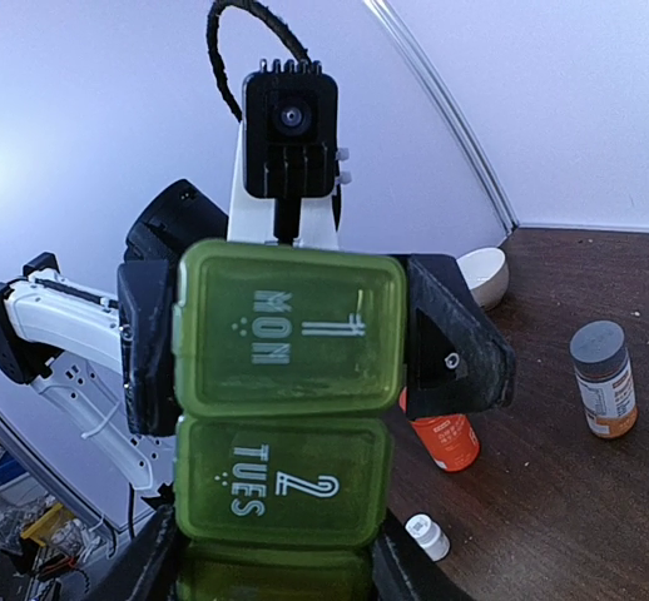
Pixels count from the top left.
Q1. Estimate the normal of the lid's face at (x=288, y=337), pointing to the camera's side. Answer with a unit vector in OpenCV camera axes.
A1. x=0.12, y=-0.03, z=-0.99

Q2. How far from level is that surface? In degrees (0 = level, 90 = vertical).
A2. 72°.

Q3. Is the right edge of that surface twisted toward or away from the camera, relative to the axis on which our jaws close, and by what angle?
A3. 0°.

